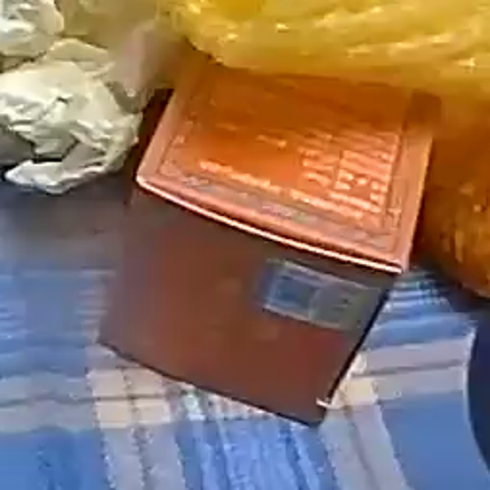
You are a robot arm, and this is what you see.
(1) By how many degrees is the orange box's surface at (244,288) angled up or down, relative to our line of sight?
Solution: 48° down
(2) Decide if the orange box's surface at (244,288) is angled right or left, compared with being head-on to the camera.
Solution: Left
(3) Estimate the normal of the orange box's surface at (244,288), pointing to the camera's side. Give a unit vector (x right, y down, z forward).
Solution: [-0.25, 0.69, -0.68]
